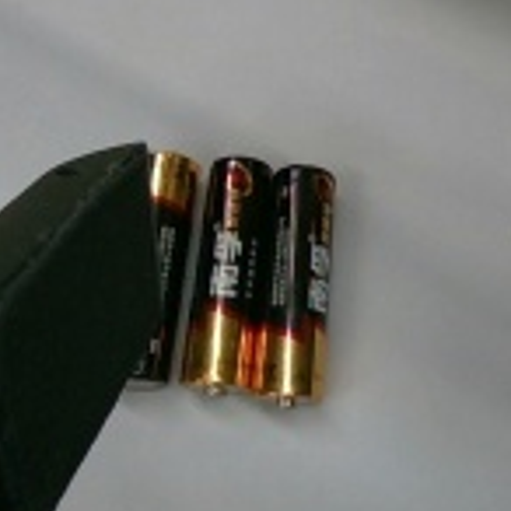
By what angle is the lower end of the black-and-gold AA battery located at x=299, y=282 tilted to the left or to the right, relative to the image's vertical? left by 7 deg
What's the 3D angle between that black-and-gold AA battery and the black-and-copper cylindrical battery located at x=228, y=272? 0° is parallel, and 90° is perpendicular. 2 deg
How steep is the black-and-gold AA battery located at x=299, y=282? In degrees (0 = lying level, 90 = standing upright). 3 deg
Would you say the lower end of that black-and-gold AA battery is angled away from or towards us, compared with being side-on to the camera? towards
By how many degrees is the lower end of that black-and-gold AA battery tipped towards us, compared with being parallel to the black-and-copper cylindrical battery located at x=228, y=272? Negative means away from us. -2
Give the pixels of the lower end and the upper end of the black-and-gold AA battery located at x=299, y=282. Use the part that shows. x=284, y=404 and x=313, y=166
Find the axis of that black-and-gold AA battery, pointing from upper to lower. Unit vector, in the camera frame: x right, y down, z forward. [-0.13, 0.96, -0.25]
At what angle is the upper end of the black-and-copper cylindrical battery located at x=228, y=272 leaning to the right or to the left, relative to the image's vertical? right by 8 deg
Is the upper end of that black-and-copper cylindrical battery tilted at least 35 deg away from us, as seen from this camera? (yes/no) no
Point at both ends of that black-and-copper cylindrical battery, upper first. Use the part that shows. x=244, y=157 and x=212, y=394
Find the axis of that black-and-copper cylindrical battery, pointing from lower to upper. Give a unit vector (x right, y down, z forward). [0.10, -0.95, 0.28]
